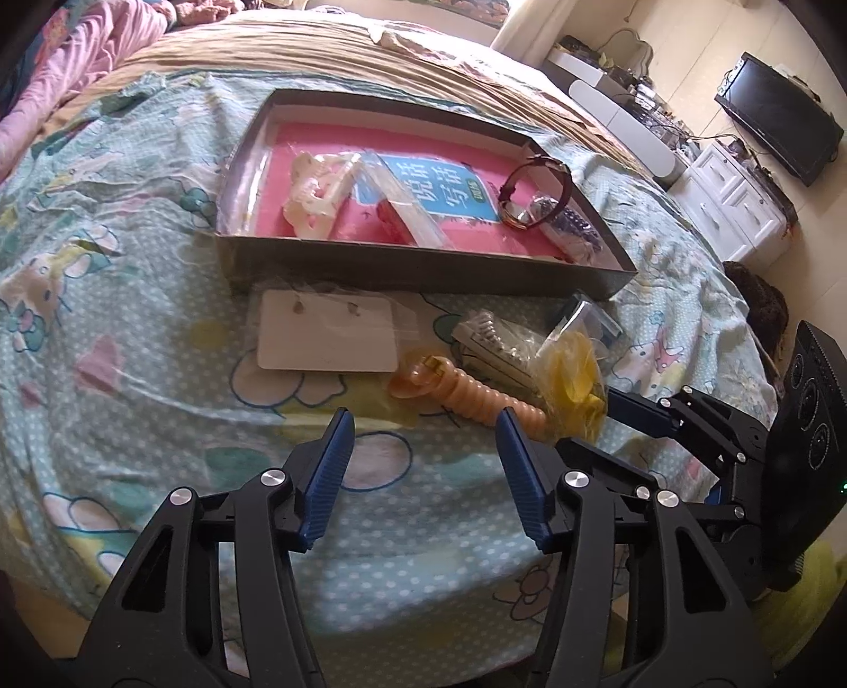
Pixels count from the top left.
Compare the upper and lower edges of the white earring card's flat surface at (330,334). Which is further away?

The upper edge.

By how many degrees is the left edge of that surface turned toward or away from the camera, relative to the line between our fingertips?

22° toward the camera.

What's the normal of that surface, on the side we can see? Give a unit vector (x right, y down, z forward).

(0.39, -0.29, -0.87)

